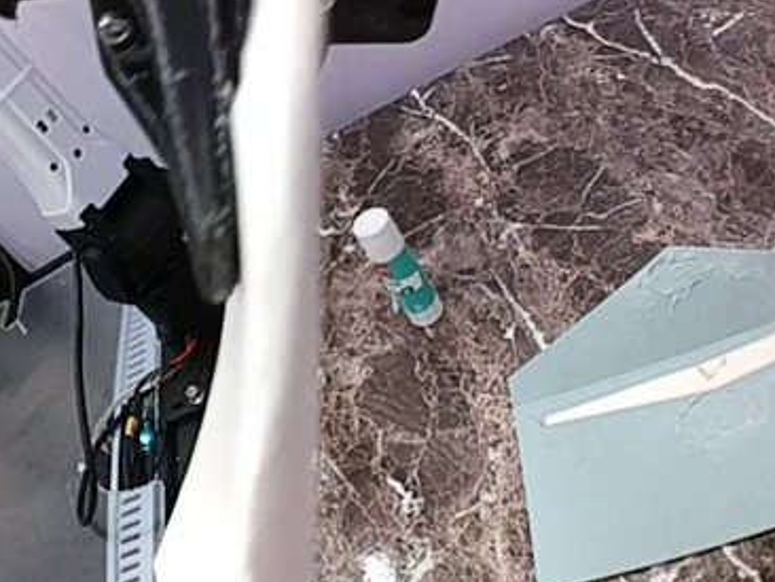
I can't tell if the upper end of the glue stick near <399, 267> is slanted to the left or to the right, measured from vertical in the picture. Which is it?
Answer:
to the left
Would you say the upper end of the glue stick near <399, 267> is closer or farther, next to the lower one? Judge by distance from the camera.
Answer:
closer
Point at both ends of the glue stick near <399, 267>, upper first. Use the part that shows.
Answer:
<364, 211> and <433, 324>
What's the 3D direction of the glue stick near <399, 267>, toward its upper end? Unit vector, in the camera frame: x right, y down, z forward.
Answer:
(-0.40, -0.61, -0.69)
